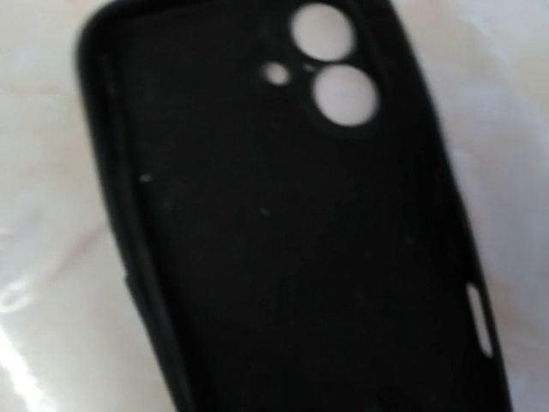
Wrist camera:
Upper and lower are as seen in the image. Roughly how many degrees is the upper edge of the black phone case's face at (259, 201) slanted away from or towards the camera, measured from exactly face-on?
away from the camera by 5 deg
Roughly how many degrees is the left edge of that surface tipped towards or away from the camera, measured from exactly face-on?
towards the camera by 8 deg
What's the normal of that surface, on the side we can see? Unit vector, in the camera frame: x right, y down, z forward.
[0.17, -0.07, -0.98]
